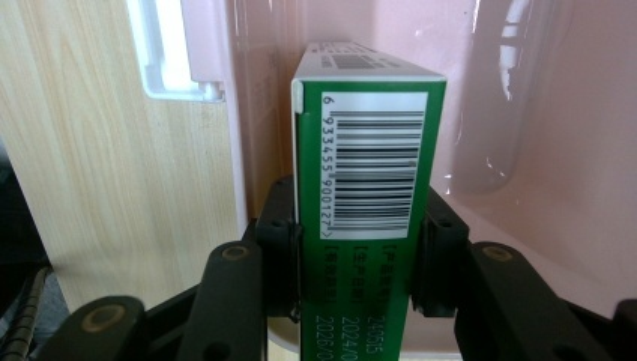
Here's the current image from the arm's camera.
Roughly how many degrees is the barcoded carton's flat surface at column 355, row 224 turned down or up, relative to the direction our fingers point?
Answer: down by 4 degrees
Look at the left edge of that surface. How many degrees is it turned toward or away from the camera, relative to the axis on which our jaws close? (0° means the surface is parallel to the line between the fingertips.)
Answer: toward by 2 degrees
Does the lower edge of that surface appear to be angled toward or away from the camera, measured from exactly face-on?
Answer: away
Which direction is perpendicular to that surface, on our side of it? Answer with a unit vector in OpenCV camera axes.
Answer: x=0.04, y=0.37, z=-0.93
